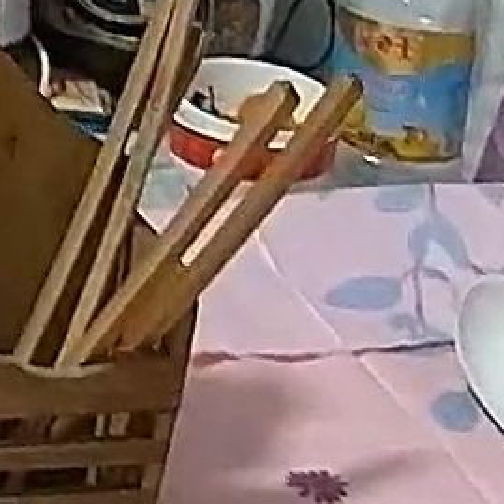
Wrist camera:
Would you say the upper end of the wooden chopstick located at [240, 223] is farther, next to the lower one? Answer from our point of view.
No
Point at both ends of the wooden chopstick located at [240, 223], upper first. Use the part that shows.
[356, 80] and [117, 359]
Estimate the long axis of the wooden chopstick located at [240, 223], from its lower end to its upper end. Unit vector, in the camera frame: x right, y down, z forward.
[0.58, -0.58, -0.57]
